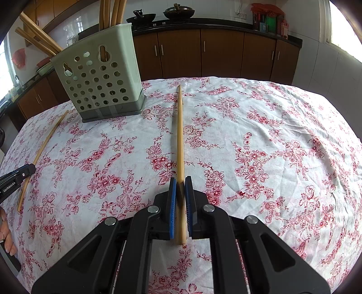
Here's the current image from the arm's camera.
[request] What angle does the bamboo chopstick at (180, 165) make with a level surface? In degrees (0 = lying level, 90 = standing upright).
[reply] 1°.
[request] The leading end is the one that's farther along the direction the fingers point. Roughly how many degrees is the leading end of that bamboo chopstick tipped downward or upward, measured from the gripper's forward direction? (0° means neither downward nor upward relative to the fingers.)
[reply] Upward by 34°.
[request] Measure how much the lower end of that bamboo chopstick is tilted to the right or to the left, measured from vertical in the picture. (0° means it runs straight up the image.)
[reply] To the right by 1°.
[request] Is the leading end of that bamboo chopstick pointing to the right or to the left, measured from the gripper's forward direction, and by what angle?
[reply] To the left by 1°.
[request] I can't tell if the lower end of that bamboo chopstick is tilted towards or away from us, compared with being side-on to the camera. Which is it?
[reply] Towards us.
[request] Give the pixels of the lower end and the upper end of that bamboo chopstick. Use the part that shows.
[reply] (181, 244) and (179, 85)
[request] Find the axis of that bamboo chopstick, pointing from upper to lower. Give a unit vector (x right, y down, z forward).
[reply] x=0.01, y=0.75, z=-0.66
